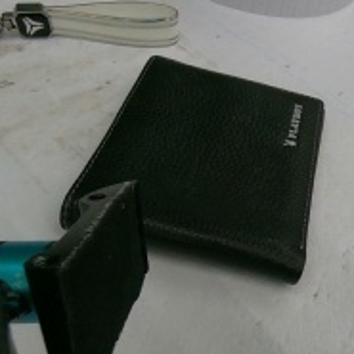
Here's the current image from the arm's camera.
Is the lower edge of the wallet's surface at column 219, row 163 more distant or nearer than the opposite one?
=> Nearer
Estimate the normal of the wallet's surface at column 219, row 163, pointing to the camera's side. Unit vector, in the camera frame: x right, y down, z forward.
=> [0.03, -0.66, -0.75]
